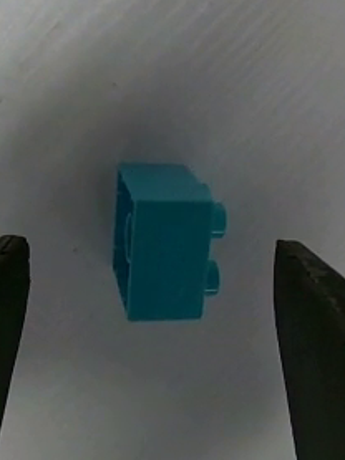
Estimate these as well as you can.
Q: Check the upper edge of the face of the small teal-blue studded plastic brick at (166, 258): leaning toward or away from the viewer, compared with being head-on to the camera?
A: toward
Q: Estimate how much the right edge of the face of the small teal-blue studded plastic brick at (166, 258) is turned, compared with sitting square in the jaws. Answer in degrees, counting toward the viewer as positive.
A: -10
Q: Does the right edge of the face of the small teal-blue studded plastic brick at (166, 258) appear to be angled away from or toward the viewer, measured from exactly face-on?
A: away
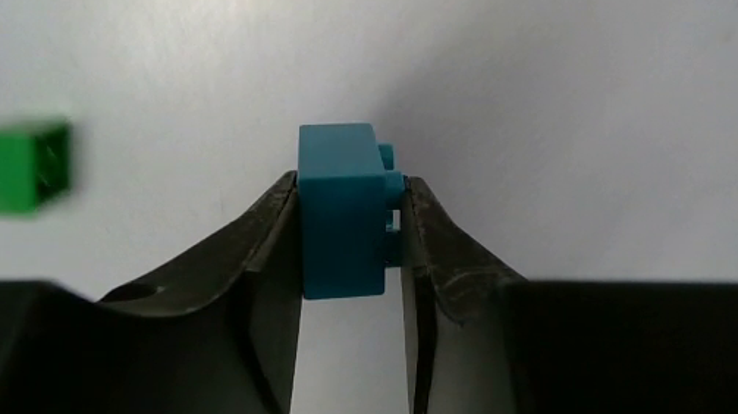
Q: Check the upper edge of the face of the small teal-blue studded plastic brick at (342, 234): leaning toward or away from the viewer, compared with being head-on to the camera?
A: toward
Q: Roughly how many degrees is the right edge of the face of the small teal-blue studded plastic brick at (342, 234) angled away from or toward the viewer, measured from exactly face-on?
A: 1° away
